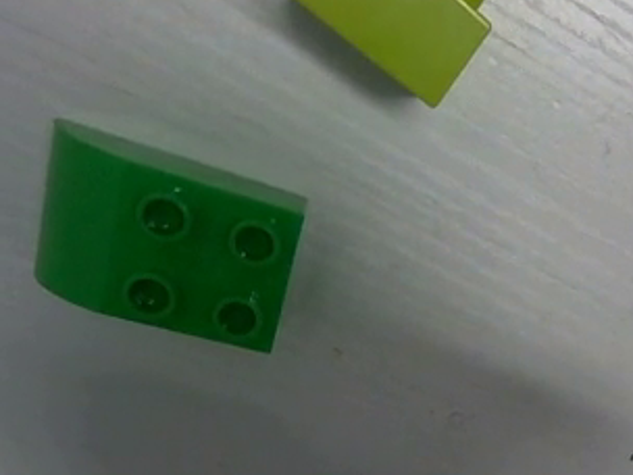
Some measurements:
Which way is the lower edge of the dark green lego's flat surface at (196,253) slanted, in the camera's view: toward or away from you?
away
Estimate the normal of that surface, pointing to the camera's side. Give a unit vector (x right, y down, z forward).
(-0.01, 0.19, -0.98)
